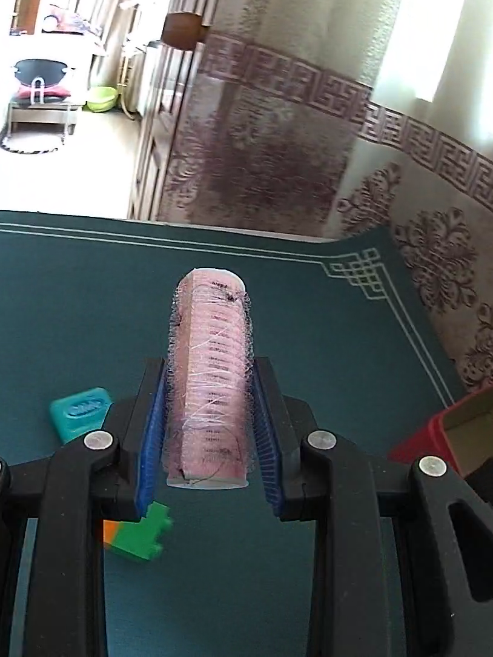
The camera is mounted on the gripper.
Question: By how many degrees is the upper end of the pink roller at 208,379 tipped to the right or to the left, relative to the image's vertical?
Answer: 2° right

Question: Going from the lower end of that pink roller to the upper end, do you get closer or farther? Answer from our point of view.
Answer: farther

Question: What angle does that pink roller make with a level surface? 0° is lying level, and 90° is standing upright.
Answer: 21°

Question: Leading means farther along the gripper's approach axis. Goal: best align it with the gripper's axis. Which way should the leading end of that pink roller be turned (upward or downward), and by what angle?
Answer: turn it 45° down

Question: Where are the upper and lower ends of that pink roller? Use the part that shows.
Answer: 212,269 and 205,489

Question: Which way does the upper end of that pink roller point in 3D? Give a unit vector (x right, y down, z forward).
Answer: [-0.01, -0.93, 0.37]

